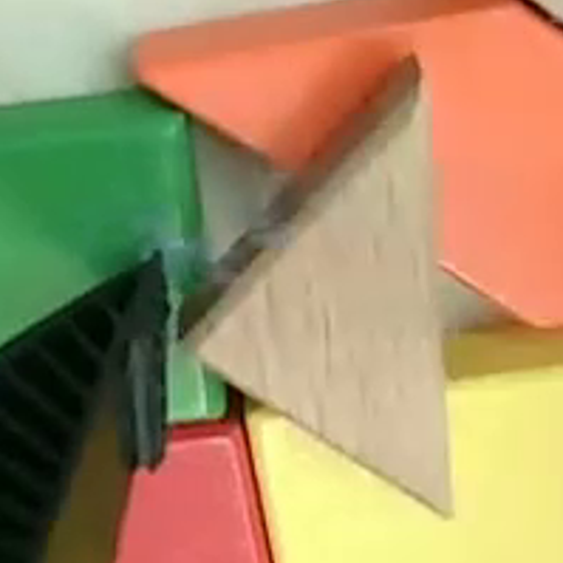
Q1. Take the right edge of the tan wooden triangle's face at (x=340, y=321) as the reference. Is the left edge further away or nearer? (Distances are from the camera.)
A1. nearer

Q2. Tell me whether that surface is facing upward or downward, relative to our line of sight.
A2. down

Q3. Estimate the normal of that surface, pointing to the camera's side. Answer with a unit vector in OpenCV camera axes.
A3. x=0.27, y=0.52, z=-0.81

